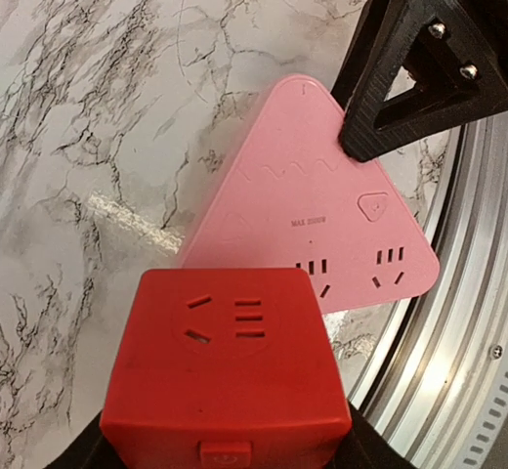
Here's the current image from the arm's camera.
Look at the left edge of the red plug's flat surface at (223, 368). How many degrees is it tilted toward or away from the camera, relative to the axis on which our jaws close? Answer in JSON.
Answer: {"direction": "toward", "degrees": 1}
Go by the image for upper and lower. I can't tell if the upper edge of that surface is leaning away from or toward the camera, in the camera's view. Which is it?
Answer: Away
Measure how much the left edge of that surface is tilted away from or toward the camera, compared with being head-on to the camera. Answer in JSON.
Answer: {"direction": "none", "degrees": 0}
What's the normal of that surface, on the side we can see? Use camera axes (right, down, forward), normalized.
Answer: (0.05, -0.86, -0.50)
